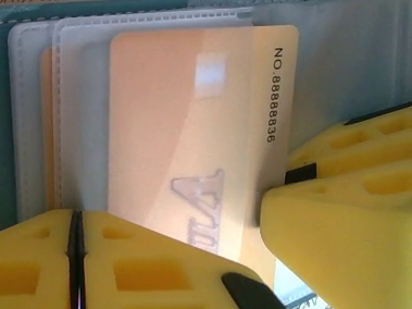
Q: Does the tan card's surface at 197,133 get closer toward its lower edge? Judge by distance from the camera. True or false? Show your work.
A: Normal (right, down, forward): (0.63, 0.32, -0.71)
Result: false
